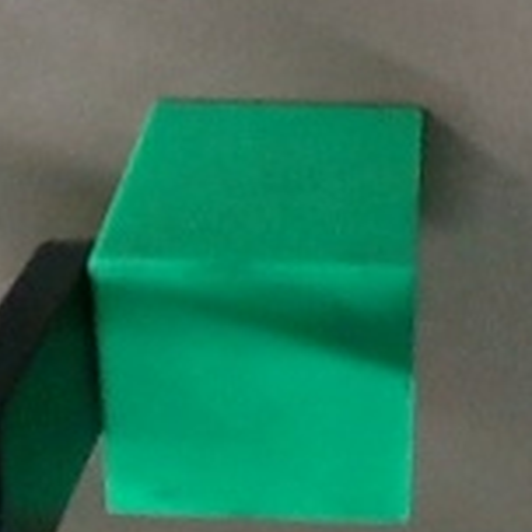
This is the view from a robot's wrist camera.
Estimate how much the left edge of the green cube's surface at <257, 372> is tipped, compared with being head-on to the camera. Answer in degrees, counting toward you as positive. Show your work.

Normal (right, down, forward): (-0.10, 0.49, -0.87)
Result: -7

